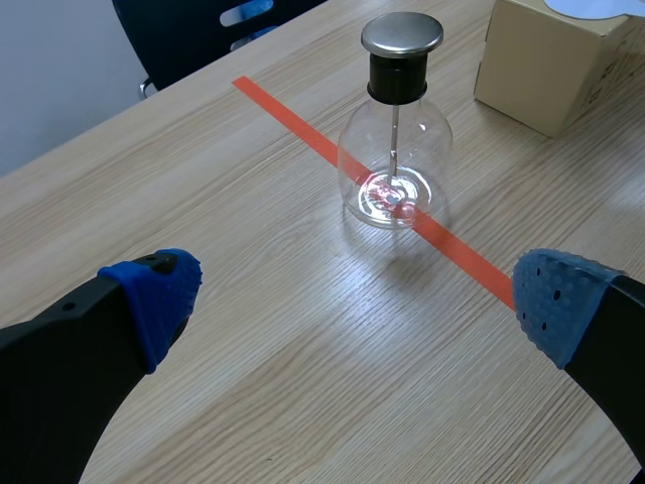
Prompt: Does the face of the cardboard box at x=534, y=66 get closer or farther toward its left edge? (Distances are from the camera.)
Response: farther

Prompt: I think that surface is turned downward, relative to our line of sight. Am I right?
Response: yes

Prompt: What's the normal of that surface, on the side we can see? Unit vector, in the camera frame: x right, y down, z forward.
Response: [-0.73, 0.53, -0.43]

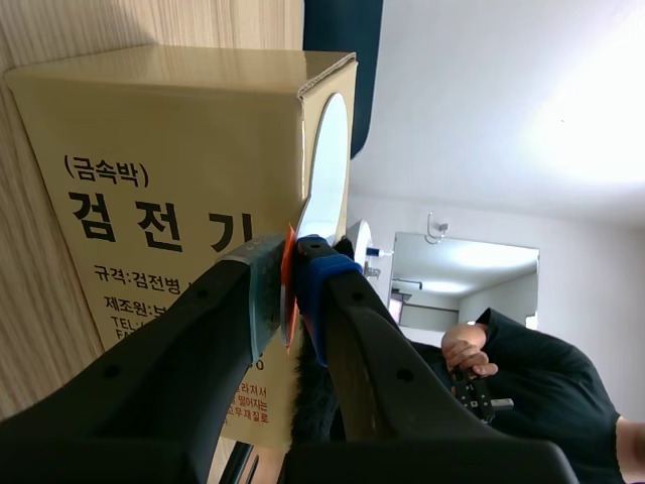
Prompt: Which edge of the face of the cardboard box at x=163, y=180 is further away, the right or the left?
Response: the left edge

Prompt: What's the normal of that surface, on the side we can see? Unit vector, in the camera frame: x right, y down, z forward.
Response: [-0.15, 0.54, -0.83]

